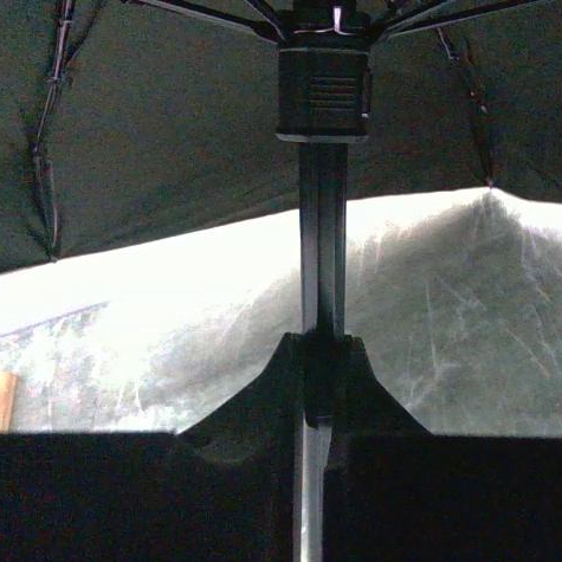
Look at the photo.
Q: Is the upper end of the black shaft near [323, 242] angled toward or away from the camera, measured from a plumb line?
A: Away
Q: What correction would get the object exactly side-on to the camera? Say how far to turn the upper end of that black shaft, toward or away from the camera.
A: Turn it away from the camera by 13 degrees
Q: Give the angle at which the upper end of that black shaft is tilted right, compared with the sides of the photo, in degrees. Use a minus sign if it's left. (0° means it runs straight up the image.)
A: -1
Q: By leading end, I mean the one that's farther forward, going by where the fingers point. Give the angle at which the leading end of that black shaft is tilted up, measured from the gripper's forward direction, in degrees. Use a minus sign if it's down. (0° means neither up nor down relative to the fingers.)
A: 57
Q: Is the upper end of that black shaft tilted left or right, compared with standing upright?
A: Right
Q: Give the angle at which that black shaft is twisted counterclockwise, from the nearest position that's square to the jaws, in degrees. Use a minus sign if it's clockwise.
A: 1
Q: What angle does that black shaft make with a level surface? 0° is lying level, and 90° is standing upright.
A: 50 degrees
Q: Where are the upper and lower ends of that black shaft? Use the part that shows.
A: [321, 143] and [326, 338]
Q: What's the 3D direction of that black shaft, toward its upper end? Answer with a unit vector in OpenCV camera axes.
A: (-0.05, -0.96, -0.29)
